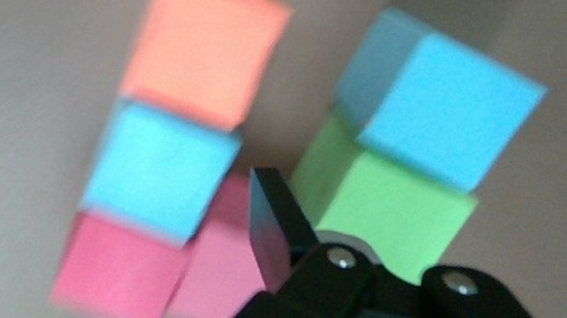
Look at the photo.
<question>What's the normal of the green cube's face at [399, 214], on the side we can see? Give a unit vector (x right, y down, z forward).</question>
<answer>[0.14, 0.47, -0.87]</answer>
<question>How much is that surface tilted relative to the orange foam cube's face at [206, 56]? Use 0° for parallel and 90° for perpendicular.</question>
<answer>2°.</answer>
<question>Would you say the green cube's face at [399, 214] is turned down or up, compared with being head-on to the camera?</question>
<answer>Down.</answer>
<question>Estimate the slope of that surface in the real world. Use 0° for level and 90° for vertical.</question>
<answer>3°.</answer>
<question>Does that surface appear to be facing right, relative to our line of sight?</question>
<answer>Yes.</answer>
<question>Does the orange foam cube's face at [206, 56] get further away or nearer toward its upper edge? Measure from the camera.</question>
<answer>Nearer.</answer>
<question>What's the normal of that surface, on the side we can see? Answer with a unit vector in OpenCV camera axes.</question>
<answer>[0.17, 0.47, -0.87]</answer>
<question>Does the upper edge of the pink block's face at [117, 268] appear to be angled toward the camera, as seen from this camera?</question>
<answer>Yes.</answer>
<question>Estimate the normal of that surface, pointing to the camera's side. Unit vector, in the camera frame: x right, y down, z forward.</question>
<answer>[0.19, 0.49, -0.85]</answer>
